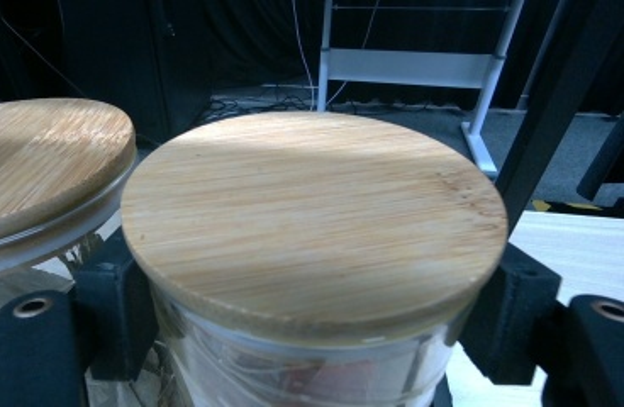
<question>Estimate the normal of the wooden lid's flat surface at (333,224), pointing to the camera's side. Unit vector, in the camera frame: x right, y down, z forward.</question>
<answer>(0.07, -0.79, -0.60)</answer>
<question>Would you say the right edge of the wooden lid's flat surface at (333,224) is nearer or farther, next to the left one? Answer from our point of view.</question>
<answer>farther</answer>
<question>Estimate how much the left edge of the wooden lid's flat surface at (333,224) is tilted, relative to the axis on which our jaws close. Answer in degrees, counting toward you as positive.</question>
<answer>-1</answer>
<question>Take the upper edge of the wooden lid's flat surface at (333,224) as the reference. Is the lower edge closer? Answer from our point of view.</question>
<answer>yes</answer>
